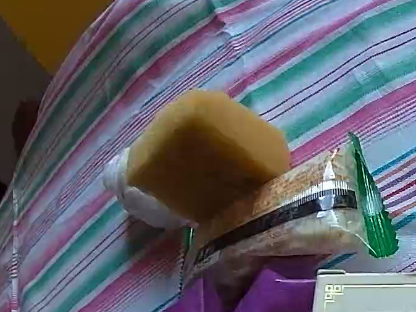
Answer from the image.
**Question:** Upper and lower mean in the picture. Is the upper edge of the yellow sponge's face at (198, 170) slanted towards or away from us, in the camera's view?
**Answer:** Towards.

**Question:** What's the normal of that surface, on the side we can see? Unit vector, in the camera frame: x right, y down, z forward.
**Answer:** [-0.06, 0.70, -0.72]

